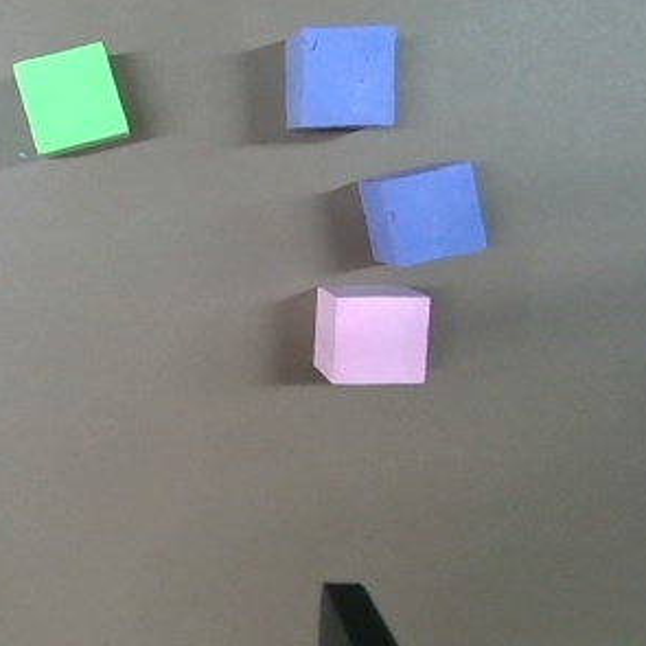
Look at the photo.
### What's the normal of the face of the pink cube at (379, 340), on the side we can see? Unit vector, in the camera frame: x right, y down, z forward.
(0.22, 0.13, -0.97)

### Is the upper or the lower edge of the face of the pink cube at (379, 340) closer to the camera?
Upper

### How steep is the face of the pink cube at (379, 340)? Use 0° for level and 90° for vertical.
2°

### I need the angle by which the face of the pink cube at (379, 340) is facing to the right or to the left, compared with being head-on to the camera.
16° right

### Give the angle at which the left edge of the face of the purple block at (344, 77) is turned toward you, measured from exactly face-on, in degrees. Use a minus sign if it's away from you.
15

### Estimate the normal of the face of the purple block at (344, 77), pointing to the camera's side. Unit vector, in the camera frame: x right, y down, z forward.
(0.23, 0.17, -0.96)

